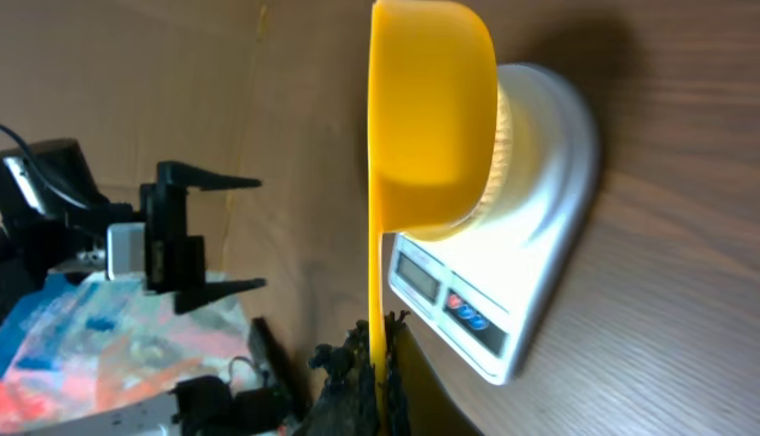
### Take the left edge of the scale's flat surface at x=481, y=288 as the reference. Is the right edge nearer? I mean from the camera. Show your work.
Normal (right, down, forward): x=-0.84, y=0.01, z=-0.55
Result: yes

